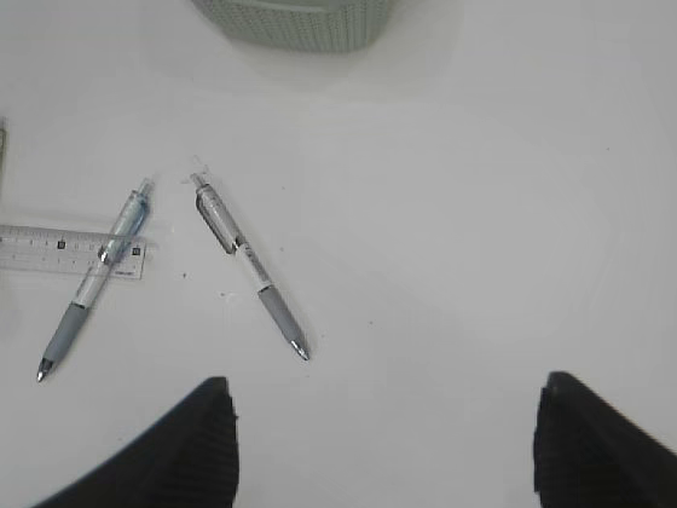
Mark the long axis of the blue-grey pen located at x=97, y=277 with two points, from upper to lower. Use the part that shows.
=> x=151, y=181 and x=38, y=381
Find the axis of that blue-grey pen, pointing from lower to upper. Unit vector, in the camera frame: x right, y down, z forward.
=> (0.44, -0.89, 0.12)
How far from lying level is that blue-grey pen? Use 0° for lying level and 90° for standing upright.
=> 1°
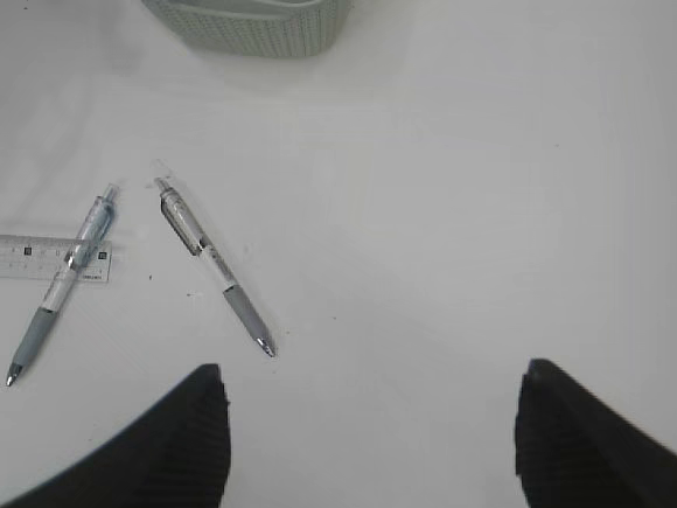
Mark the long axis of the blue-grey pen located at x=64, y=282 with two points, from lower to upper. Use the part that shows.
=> x=8, y=386 and x=116, y=187
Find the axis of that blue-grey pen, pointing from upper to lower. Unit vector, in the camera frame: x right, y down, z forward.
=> (-0.38, 0.90, -0.23)
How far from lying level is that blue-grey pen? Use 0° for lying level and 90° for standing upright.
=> 6°
